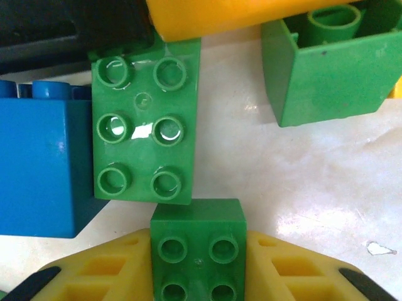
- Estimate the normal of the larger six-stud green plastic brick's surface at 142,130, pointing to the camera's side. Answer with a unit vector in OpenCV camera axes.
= [0.01, 0.20, -0.98]
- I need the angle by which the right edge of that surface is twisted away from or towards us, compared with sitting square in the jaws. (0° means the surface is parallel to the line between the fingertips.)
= 0°.
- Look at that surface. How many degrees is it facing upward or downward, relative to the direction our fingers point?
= Up by 14°.
